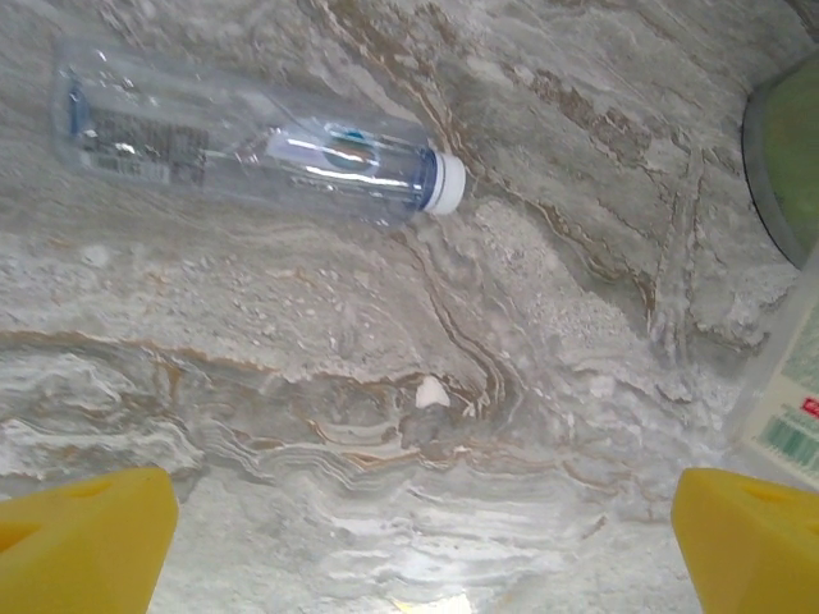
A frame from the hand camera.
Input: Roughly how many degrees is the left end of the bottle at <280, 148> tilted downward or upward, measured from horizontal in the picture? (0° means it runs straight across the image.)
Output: 13° up.
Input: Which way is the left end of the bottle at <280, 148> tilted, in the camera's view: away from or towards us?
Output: Towards.
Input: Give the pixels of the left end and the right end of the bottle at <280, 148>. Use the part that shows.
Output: <51, 95> and <463, 191>
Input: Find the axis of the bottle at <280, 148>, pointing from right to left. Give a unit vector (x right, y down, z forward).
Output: [-0.87, -0.08, -0.49]
